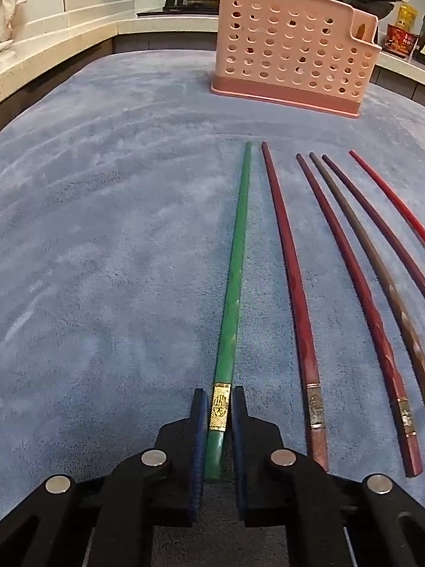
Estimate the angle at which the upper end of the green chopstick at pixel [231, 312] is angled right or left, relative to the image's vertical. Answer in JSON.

{"direction": "right", "degrees": 6}

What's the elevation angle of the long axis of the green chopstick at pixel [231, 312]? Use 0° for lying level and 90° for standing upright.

0°

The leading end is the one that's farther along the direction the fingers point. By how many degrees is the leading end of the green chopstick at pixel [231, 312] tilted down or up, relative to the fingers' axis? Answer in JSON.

{"direction": "up", "degrees": 44}

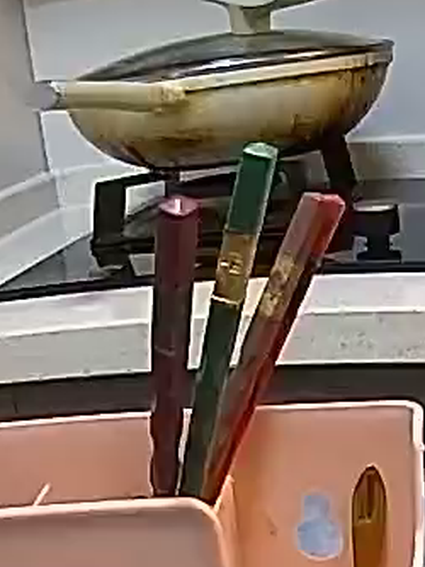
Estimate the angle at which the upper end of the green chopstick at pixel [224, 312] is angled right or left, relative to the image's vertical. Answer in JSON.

{"direction": "right", "degrees": 11}

